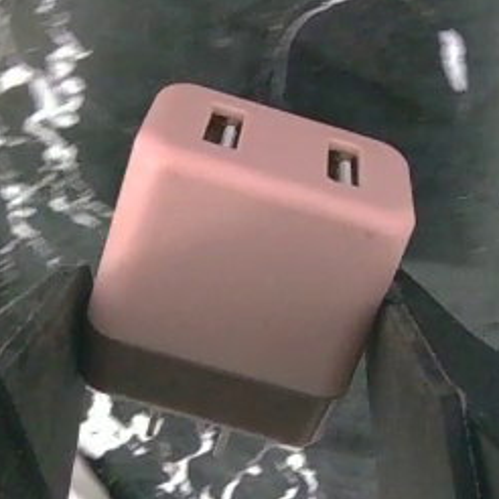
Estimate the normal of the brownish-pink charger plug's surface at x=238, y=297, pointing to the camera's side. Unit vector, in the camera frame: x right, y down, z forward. x=-0.05, y=0.50, z=-0.86
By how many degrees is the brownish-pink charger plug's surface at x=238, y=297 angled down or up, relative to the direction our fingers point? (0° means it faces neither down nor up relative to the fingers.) 24° up.
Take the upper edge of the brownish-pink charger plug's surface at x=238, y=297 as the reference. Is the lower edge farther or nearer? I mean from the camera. Farther.
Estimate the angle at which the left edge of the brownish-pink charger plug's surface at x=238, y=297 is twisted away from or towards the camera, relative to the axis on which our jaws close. 3° away from the camera.
